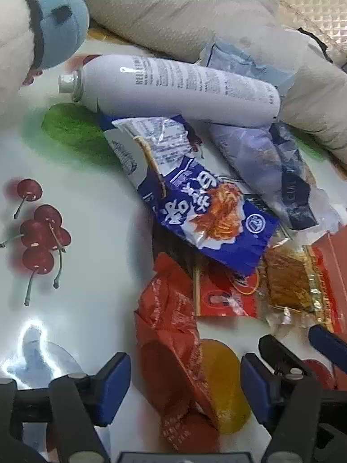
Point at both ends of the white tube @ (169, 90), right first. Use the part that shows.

(278, 112) and (59, 82)

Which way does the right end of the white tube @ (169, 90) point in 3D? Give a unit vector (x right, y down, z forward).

(0.85, -0.09, 0.51)

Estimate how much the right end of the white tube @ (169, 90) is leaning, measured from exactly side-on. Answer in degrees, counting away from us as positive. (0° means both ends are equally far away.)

33

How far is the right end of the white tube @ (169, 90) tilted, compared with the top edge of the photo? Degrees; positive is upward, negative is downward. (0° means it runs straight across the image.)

-8

